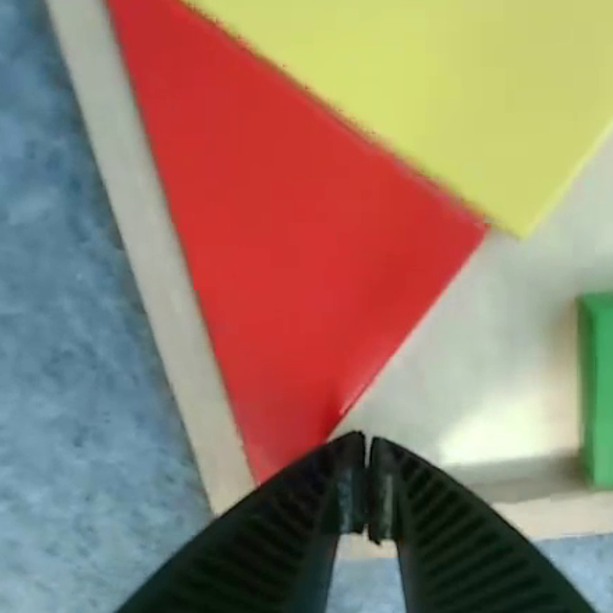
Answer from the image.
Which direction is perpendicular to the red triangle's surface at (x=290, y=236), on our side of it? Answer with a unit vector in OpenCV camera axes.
x=-0.13, y=0.32, z=-0.94
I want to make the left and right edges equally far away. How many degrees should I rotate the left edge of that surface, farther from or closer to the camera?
turn it closer to the camera by 9°
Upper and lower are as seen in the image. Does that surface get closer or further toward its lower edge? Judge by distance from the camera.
further
